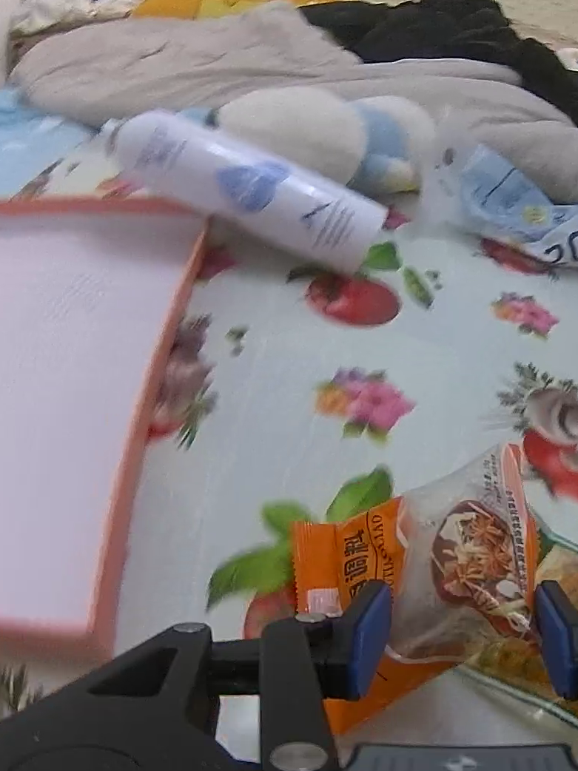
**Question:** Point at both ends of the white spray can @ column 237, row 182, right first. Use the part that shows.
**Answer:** column 370, row 248 and column 104, row 125

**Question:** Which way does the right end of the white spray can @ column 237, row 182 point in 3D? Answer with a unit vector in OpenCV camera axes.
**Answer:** [0.90, 0.42, 0.06]

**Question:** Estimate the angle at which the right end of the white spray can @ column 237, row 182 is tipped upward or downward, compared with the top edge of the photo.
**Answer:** 25 degrees down.

